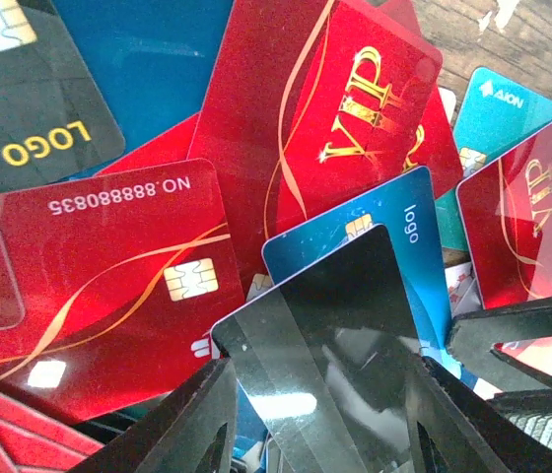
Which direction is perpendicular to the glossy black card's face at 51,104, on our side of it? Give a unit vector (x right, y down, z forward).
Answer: [0.28, 0.27, -0.92]
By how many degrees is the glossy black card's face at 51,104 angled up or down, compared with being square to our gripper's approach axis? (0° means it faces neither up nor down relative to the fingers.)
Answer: up by 7°
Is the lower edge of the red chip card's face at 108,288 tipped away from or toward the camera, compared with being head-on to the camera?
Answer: away from the camera
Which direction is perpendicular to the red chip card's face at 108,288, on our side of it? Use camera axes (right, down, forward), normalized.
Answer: [0.28, 0.26, -0.93]
